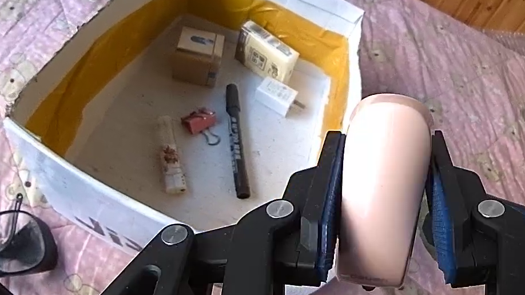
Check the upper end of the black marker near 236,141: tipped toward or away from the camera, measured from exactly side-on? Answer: Away.
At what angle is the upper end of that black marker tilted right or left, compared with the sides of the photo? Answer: 6 degrees left.
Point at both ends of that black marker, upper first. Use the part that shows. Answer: 231,83 and 243,198
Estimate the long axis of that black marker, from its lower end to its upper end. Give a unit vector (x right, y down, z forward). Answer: (-0.13, -0.84, 0.52)
